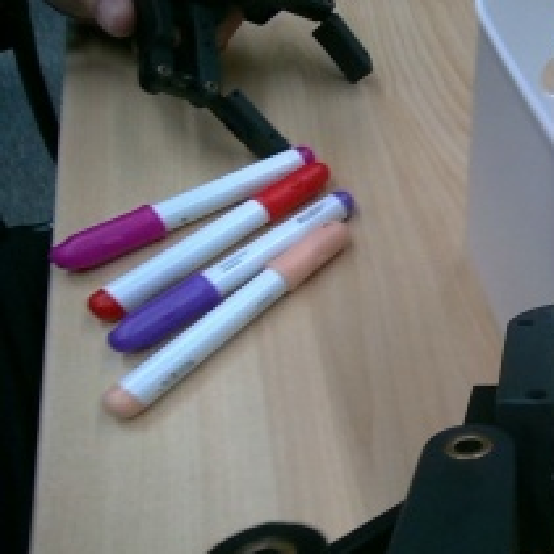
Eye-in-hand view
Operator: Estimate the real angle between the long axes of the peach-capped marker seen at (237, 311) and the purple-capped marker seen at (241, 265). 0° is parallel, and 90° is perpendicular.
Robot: 5 degrees
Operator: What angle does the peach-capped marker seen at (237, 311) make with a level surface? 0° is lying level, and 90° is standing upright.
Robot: 1 degree
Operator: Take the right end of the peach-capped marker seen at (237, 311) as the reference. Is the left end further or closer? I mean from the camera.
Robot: closer
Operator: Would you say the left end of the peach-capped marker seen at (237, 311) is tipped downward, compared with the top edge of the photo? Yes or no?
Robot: yes
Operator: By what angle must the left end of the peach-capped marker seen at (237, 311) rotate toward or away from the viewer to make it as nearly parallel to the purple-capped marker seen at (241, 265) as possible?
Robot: turn it 4 degrees away from the viewer
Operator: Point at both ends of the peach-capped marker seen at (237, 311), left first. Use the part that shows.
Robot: (111, 412) and (344, 225)
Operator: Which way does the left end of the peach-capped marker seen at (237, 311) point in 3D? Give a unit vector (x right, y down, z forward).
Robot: (-0.70, 0.62, -0.36)
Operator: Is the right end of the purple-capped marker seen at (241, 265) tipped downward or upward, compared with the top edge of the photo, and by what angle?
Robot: 34 degrees up
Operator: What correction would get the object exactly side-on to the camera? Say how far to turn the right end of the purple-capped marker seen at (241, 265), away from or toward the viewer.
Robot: turn it 16 degrees toward the viewer
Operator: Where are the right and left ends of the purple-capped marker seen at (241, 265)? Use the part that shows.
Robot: (348, 192) and (116, 350)
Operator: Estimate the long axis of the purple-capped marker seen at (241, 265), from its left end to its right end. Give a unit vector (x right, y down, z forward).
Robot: (0.75, -0.60, 0.30)
